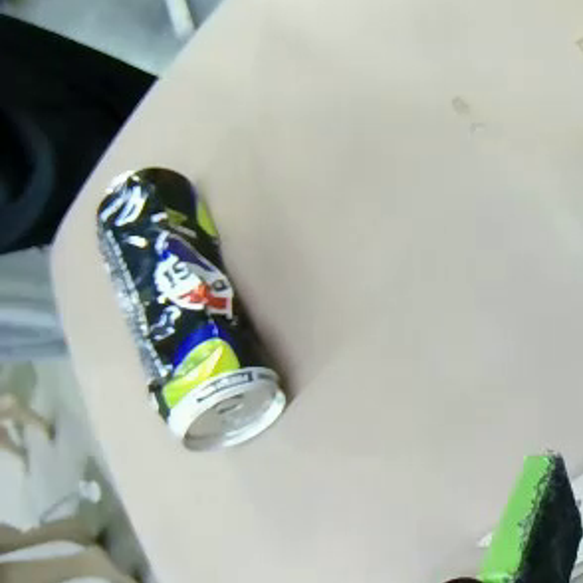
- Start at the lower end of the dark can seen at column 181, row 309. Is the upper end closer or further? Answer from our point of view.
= further
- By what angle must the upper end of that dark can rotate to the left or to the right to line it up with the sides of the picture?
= turn it 22 deg to the right
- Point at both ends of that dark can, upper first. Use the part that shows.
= column 131, row 170 and column 243, row 444
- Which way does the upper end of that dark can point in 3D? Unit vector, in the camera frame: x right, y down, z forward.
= x=-0.42, y=-0.80, z=0.43
